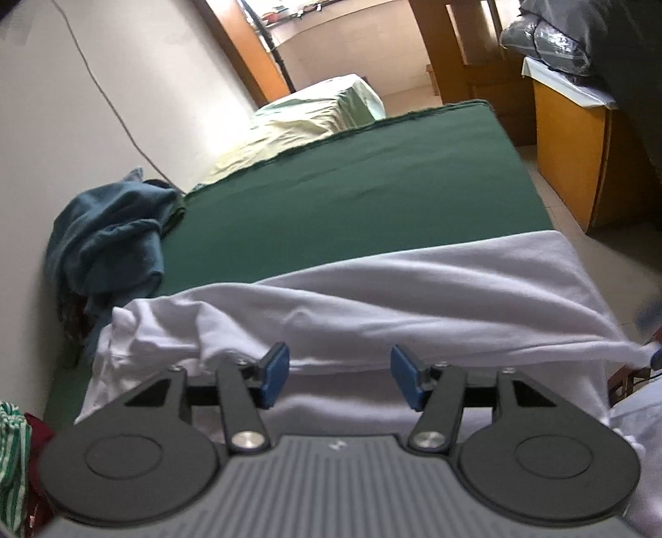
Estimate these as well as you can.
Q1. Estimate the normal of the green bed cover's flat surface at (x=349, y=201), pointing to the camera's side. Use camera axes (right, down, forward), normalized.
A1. x=-0.40, y=-0.59, z=-0.70

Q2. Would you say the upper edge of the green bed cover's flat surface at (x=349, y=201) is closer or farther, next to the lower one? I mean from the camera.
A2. farther

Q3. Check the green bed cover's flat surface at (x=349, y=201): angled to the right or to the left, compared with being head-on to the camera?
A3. to the left

